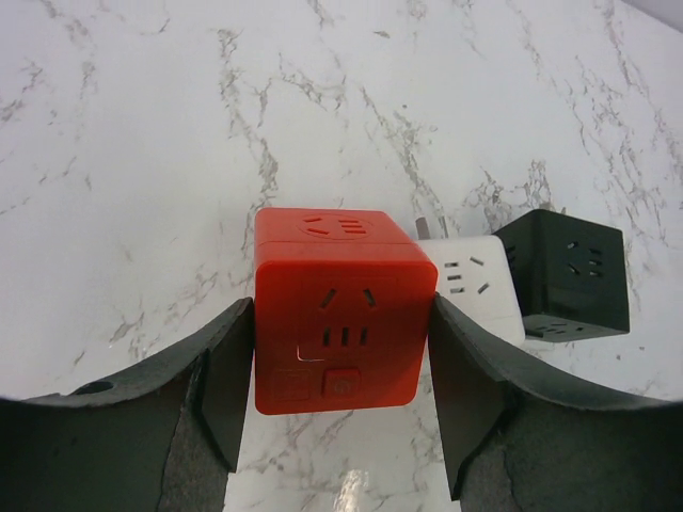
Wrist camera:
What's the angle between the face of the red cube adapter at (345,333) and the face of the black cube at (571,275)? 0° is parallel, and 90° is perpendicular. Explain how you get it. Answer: Normal (right, down, forward): (0.18, 0.36, -0.92)
Other normal: (0.24, -0.28, -0.93)
Result: 38 degrees
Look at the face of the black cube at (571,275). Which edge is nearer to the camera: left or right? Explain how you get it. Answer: Normal (right, down, forward): (0.24, -0.28, -0.93)
Result: left
